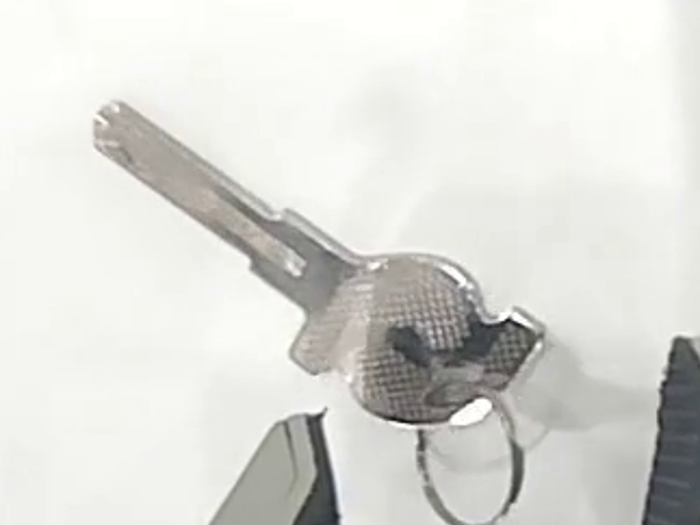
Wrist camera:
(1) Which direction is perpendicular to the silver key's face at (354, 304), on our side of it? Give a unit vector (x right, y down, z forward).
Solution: x=-0.37, y=0.30, z=-0.88
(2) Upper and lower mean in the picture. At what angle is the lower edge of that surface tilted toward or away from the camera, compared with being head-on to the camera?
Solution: 21° away from the camera
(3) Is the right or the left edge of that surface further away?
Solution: the left edge
